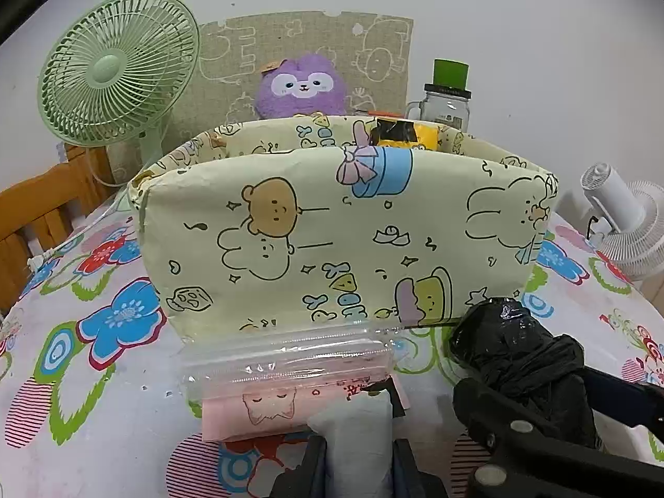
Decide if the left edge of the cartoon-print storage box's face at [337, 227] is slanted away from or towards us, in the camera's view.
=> towards us
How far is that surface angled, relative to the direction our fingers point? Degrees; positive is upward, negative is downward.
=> -36
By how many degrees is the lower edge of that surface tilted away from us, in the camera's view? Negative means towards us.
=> 27
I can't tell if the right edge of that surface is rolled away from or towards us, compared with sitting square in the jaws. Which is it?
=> away from us
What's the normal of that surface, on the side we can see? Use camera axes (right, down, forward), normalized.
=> [0.14, 0.50, -0.85]
